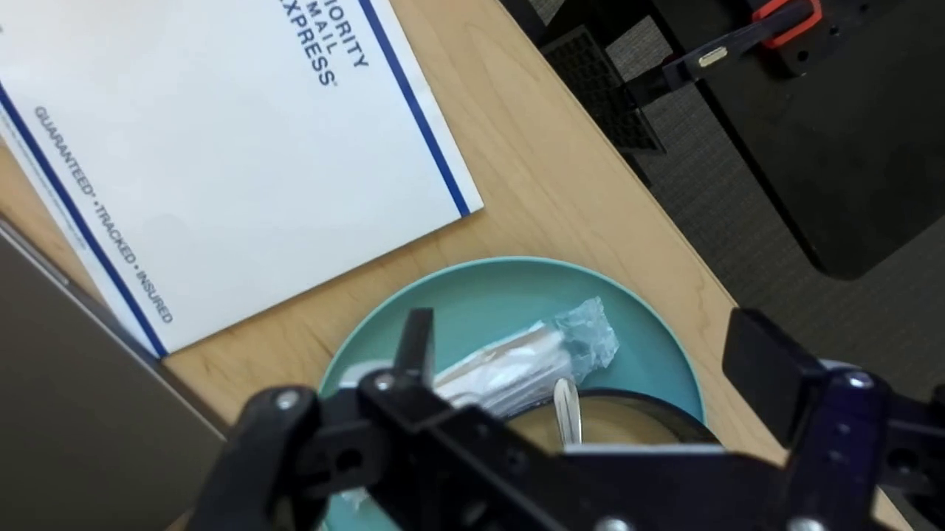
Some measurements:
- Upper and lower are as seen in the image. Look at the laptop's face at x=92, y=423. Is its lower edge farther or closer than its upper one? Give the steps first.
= Normal (right, down, forward): x=0.06, y=0.20, z=-0.98
Result: farther
